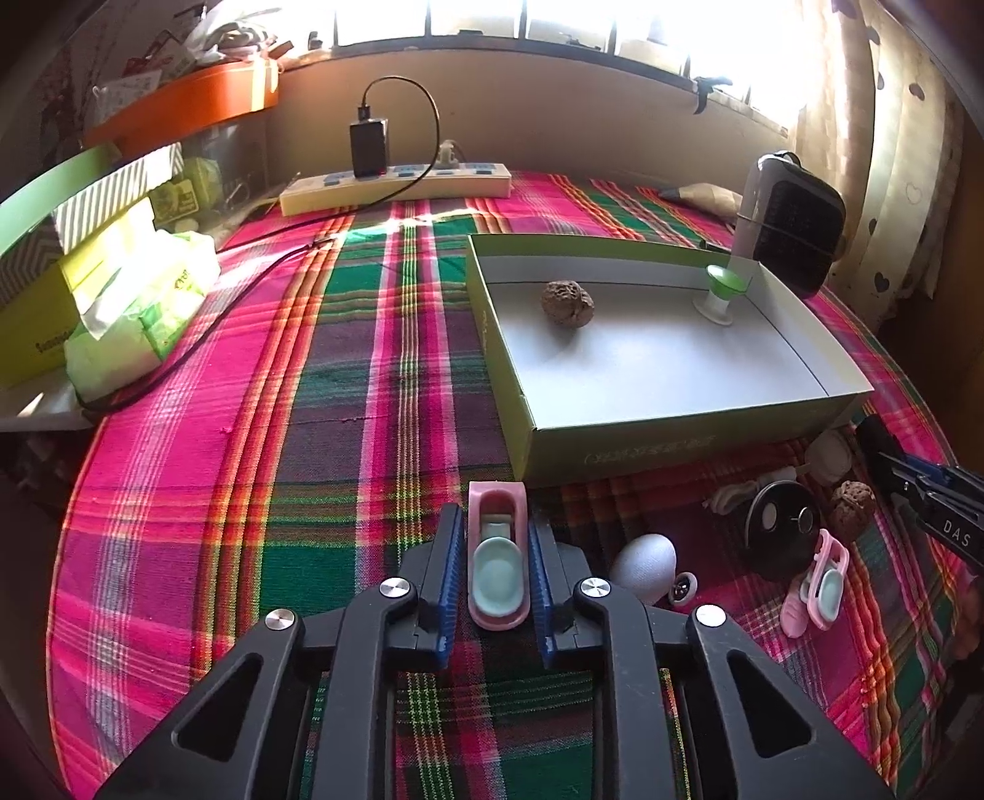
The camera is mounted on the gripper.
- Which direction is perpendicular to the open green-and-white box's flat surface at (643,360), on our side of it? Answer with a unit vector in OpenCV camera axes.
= (0.06, -0.66, -0.75)
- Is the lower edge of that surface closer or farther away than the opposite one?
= closer
